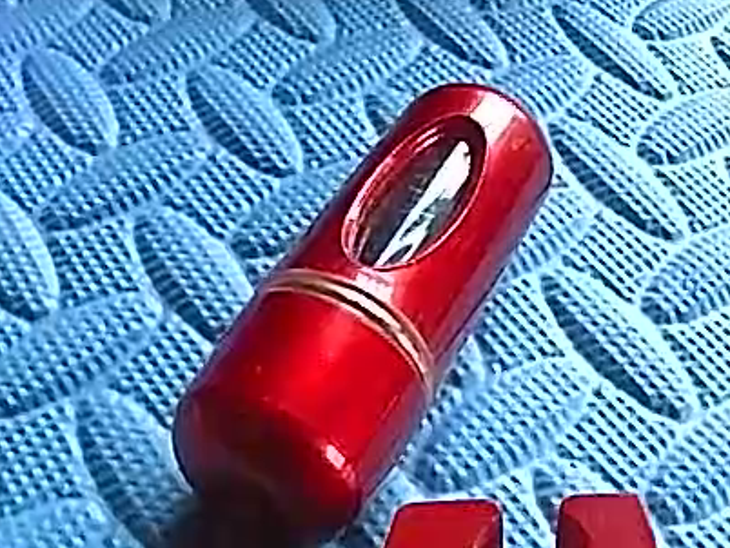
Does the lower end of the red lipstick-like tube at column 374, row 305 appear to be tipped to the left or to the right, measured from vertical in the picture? left
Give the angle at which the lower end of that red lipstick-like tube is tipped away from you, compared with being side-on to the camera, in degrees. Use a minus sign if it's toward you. -35
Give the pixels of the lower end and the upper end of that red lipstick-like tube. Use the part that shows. column 248, row 520 and column 503, row 93
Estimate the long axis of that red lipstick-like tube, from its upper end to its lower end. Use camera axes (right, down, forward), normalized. (-0.43, 0.70, -0.57)
